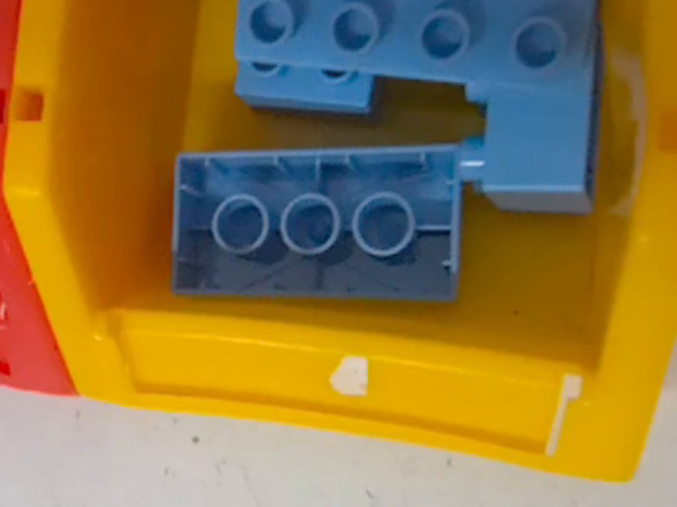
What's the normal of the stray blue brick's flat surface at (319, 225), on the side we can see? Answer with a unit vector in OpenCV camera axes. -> (-0.11, -0.22, -0.97)
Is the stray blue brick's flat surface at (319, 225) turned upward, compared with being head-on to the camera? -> Yes.
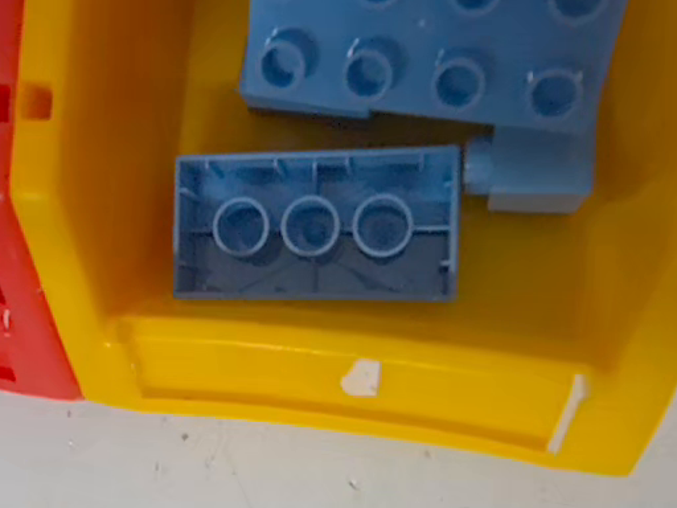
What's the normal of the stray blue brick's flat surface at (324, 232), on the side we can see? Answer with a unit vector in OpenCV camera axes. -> (-0.11, -0.14, -0.98)
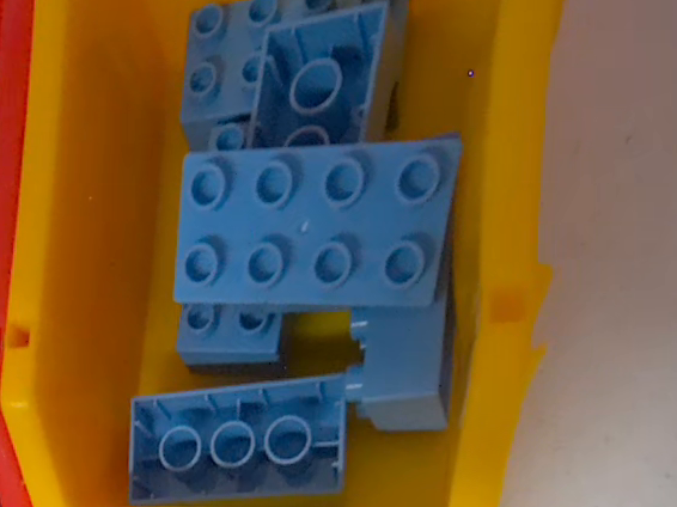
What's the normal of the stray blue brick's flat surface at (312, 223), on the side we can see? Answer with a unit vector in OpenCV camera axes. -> (-0.10, -0.09, -0.99)
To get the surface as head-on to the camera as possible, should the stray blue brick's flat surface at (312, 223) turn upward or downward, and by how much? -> Turn it 7 deg down.
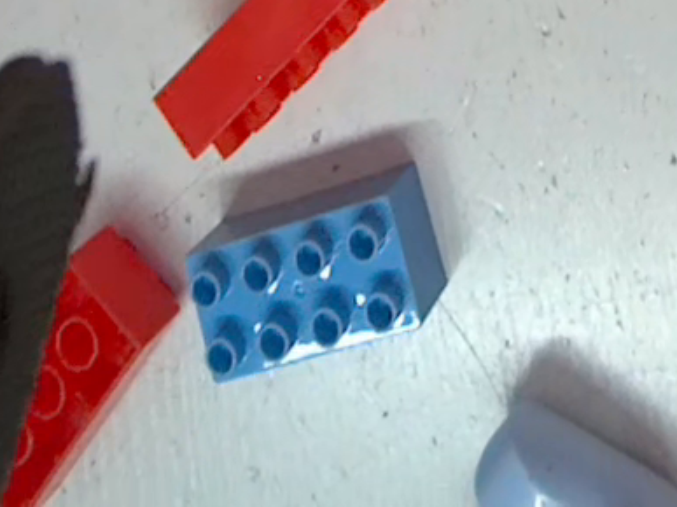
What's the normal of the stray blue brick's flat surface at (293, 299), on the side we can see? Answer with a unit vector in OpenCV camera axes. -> (-0.41, 0.38, -0.83)
